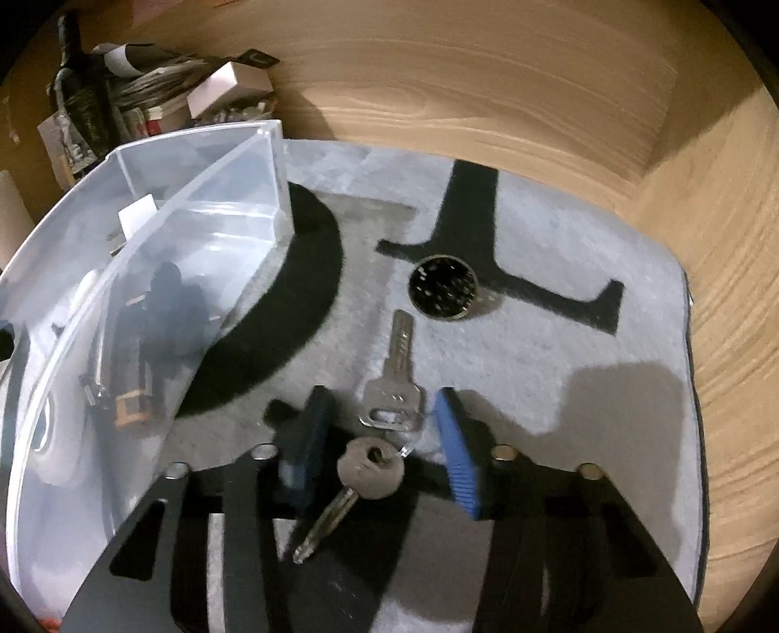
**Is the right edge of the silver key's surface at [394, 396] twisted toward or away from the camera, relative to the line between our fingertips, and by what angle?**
away by 2 degrees

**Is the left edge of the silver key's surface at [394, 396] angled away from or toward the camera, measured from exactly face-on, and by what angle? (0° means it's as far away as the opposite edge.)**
toward by 4 degrees

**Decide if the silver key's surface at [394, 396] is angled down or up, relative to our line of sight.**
up

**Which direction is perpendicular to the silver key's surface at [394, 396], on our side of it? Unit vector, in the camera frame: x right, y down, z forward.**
[0.05, -0.66, -0.75]

